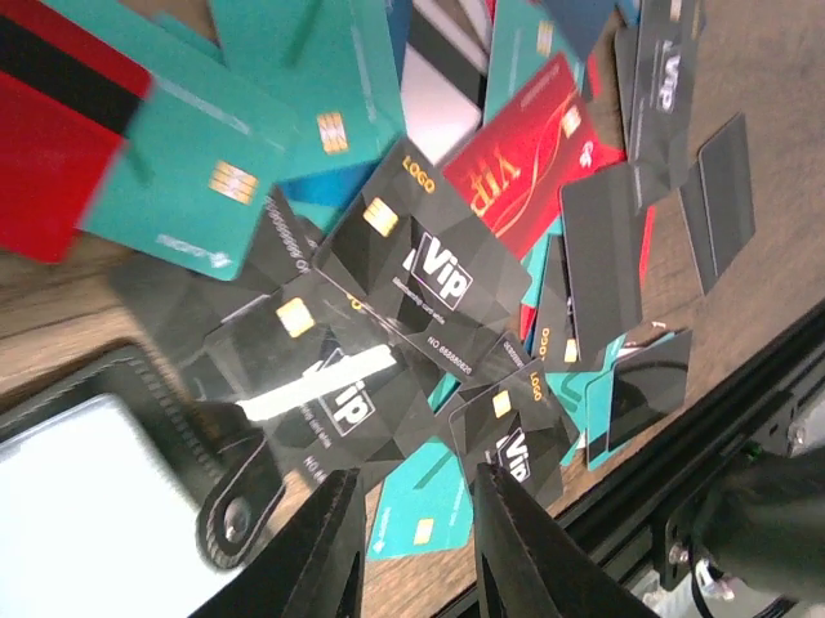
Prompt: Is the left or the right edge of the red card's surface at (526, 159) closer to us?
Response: The left edge

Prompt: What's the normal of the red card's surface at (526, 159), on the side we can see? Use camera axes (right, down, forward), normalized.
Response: [0.57, 0.16, -0.81]

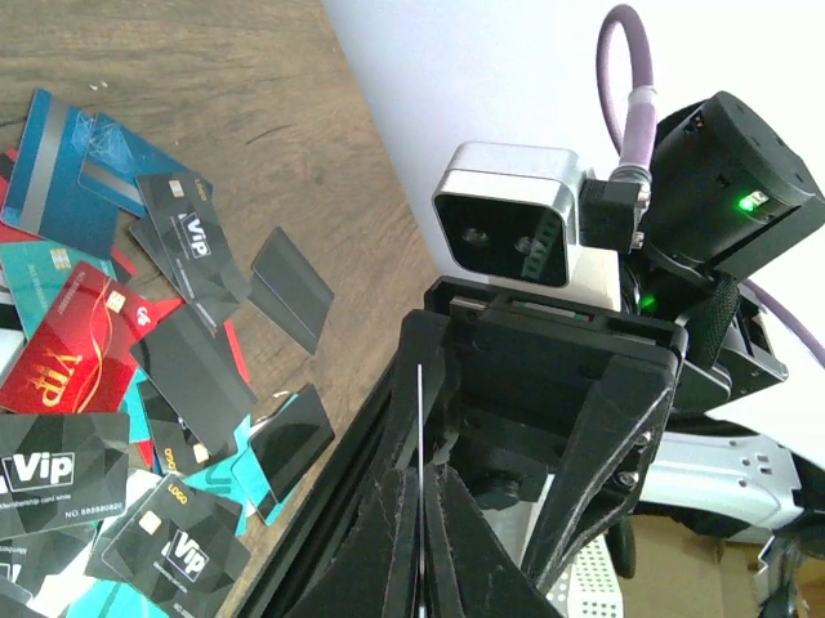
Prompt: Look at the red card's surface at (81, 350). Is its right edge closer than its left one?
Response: No

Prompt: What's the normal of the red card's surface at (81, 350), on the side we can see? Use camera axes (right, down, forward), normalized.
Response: [0.86, -0.22, -0.46]

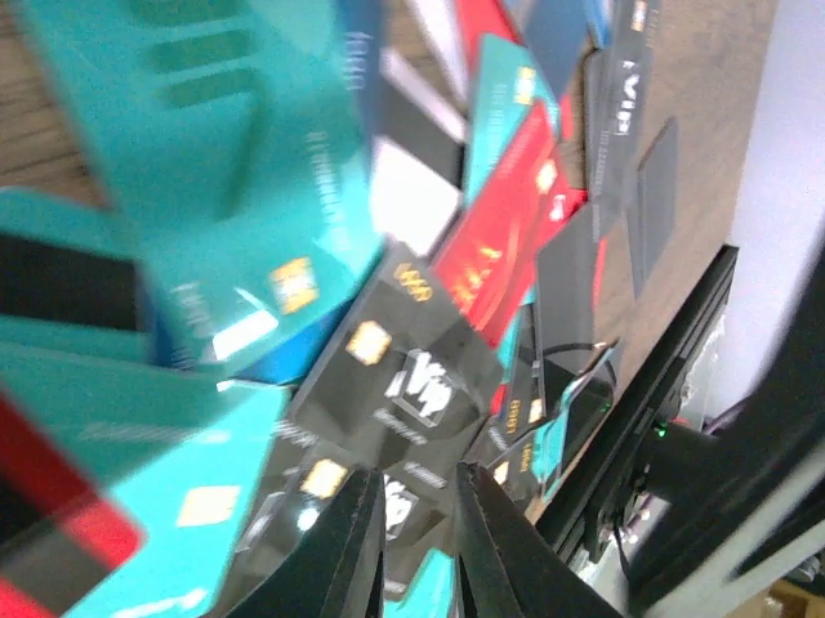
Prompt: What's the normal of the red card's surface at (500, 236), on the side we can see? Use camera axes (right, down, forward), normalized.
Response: [0.76, 0.22, -0.62]

